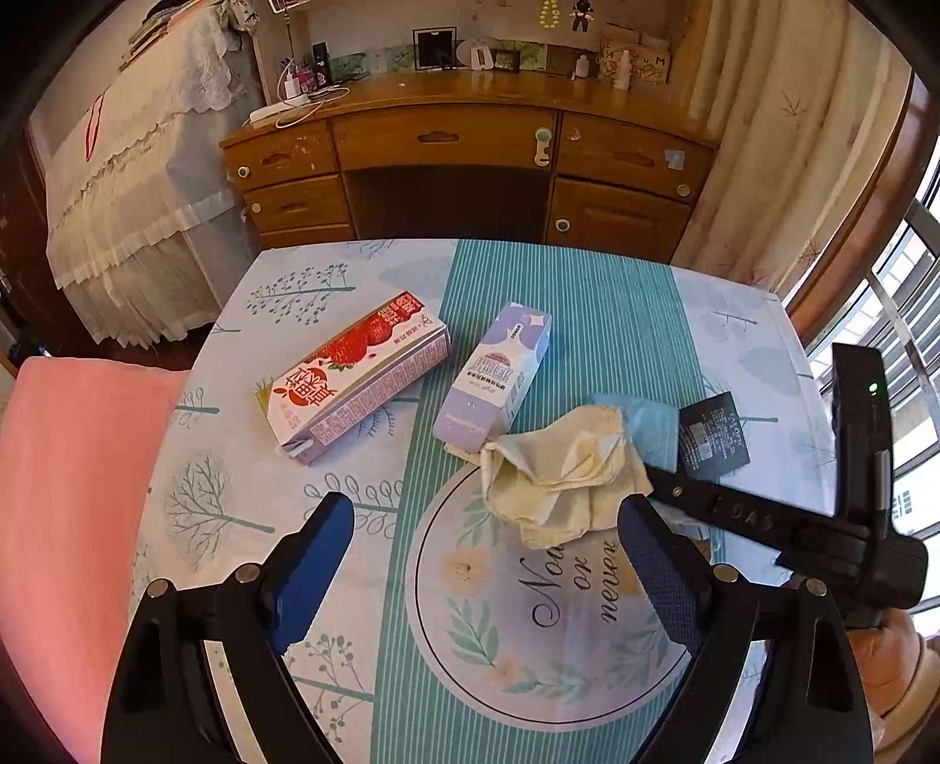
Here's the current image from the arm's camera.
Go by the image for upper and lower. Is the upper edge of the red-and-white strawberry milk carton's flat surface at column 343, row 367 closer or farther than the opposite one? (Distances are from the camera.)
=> Farther
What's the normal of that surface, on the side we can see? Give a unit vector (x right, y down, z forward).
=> x=-0.03, y=-0.49, z=-0.87
